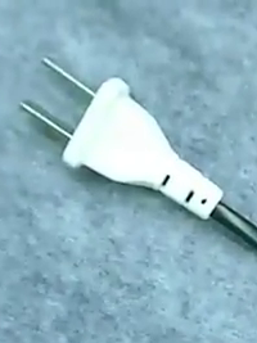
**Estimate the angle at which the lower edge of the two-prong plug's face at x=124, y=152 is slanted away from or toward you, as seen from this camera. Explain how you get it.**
Normal (right, down, forward): x=-0.17, y=0.24, z=-0.96
Result: Away by 13 degrees

